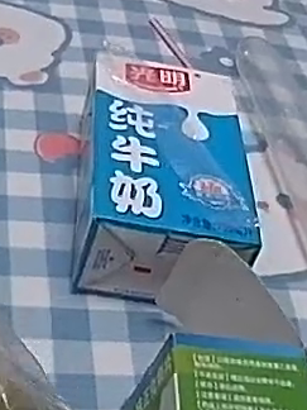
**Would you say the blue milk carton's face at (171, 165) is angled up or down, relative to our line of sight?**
Up

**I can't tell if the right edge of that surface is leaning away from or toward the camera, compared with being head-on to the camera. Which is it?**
Away

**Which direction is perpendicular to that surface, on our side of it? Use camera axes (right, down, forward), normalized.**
(0.26, -0.71, -0.65)

